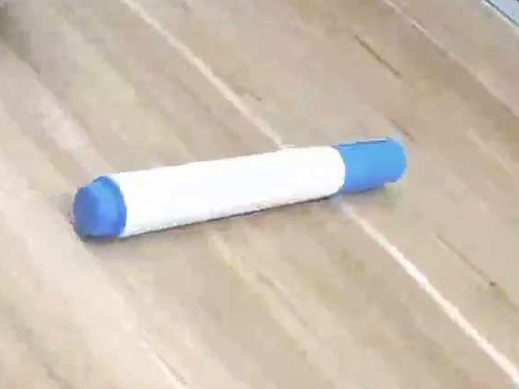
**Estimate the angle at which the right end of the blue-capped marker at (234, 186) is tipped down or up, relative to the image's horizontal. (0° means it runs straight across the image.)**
up by 10 deg

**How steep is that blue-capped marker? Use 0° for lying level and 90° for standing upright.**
0 deg

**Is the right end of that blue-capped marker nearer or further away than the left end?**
further away

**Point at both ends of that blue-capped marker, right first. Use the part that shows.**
(405, 157) and (71, 214)

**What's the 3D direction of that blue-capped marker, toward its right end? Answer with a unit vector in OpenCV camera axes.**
[0.70, -0.12, 0.71]

